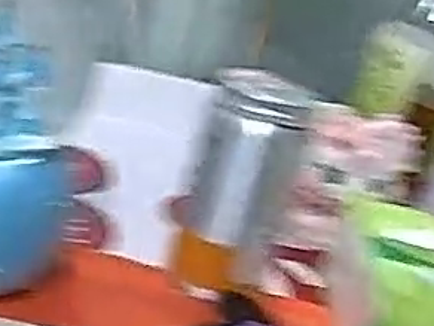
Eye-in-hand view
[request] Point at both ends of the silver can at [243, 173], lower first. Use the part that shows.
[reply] [218, 274] and [267, 73]
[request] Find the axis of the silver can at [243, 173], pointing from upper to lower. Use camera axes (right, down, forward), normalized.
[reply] (-0.23, 0.93, 0.30)
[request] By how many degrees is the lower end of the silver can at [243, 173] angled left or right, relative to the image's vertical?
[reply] 14 deg left
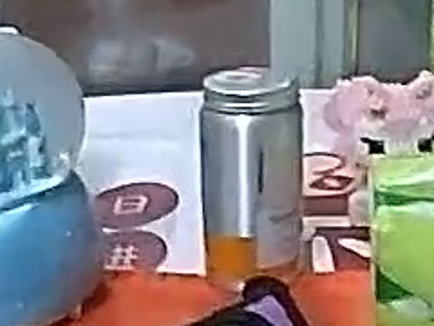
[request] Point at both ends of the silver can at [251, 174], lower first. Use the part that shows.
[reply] [259, 279] and [244, 69]
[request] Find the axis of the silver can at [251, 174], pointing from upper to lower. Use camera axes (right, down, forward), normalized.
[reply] (0.09, 0.96, 0.28)
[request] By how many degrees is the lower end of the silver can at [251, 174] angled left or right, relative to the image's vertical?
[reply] 4 deg right
